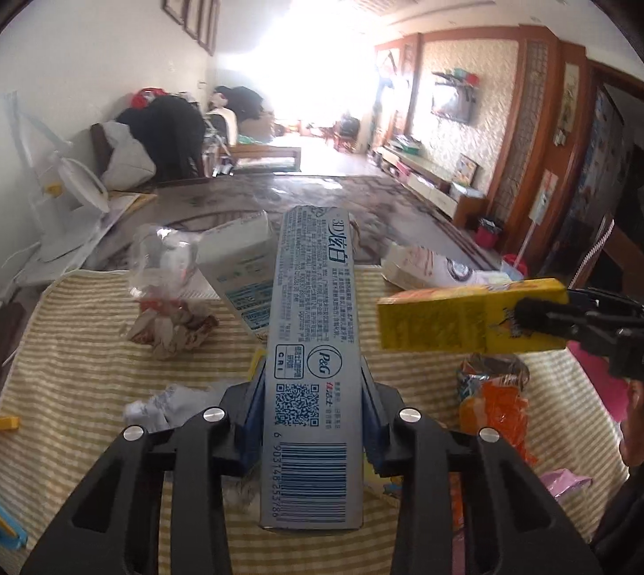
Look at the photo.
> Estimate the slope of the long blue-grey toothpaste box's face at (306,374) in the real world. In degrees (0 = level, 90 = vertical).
19 deg.
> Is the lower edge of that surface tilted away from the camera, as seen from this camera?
Nope.
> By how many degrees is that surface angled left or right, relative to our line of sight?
3 deg left.
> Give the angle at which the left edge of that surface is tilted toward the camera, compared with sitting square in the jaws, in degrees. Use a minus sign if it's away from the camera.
-2
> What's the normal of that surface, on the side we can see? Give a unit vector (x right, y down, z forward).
(0.00, -0.54, -0.84)
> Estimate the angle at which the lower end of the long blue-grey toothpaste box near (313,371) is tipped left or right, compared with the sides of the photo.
1 deg left.
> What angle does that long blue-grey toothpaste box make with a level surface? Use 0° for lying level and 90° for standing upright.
18 deg.
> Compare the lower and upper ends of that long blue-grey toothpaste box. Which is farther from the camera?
Upper.
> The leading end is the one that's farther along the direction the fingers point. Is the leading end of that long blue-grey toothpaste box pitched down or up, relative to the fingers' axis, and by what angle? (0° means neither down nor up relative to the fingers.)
44 deg up.
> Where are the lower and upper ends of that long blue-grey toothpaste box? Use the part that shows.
(309,533) and (315,205)
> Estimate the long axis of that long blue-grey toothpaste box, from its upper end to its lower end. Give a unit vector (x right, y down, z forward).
(0.00, 0.84, -0.54)
